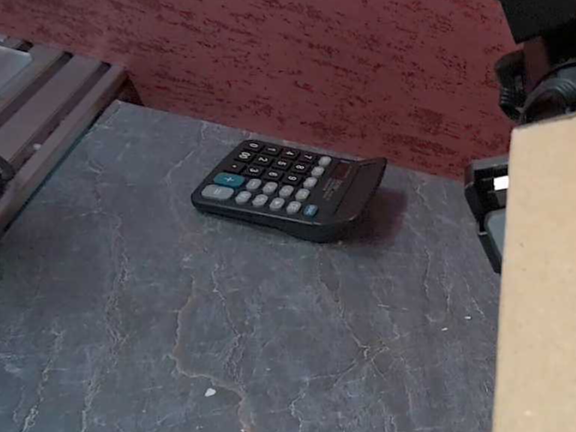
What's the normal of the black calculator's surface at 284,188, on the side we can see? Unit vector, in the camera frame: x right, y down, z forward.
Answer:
[-0.09, -0.82, -0.57]
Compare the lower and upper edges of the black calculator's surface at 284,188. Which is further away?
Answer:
upper
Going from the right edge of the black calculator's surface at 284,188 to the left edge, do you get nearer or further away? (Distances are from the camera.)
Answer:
further away
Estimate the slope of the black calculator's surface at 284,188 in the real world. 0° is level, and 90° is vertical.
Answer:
8°
